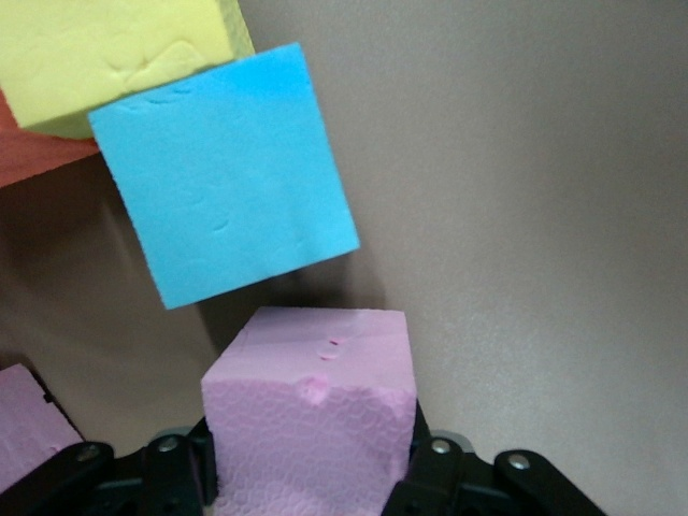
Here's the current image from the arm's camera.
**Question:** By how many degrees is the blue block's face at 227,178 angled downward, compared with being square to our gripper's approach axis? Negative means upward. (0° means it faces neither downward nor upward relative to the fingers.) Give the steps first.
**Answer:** Normal (right, down, forward): x=0.03, y=0.16, z=-0.99
Fingers: x=0.01, y=-0.08, z=1.00
Result: 5

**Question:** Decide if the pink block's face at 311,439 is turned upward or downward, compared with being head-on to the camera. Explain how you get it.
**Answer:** Normal (right, down, forward): x=-0.08, y=0.22, z=-0.97
Result: Downward

